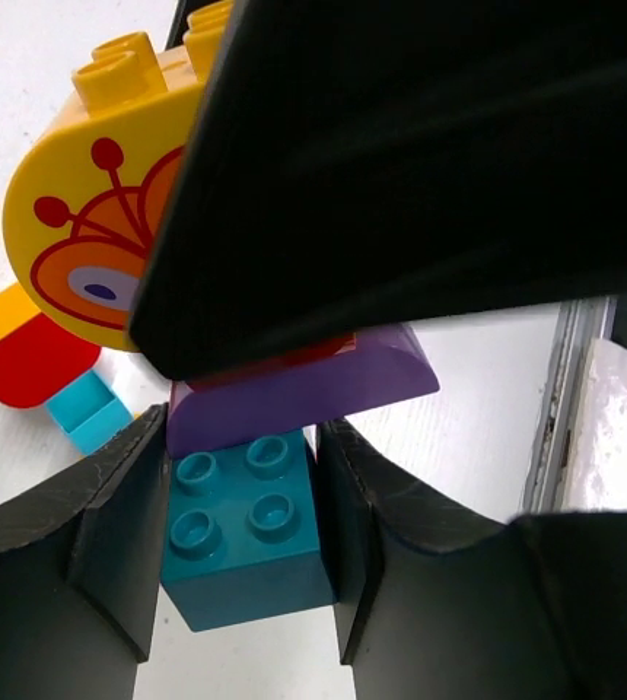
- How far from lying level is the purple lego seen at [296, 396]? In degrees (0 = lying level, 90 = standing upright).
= 29°
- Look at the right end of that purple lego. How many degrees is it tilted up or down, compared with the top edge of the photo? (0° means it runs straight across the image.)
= up by 17°
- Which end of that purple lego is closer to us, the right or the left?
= right
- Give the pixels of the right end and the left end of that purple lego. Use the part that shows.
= [429, 355] and [164, 435]
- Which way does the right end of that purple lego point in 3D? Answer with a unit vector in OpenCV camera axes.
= [0.94, -0.30, -0.14]
